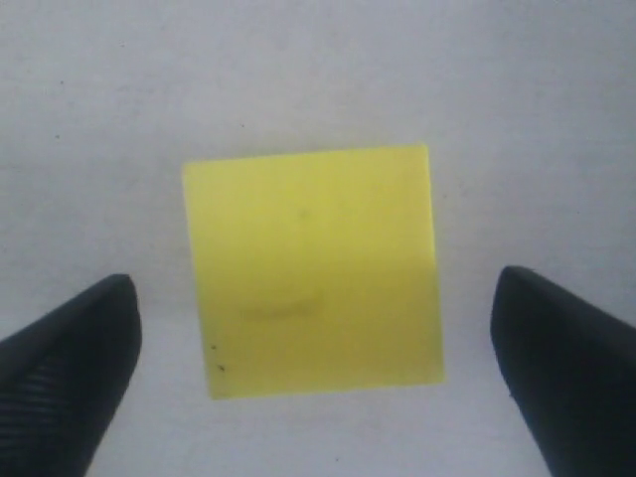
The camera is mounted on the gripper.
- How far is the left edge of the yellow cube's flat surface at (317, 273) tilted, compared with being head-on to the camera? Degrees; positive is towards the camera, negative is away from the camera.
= -2
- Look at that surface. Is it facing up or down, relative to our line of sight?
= Down
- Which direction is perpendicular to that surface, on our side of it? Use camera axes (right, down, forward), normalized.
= [-0.03, 0.11, -0.99]
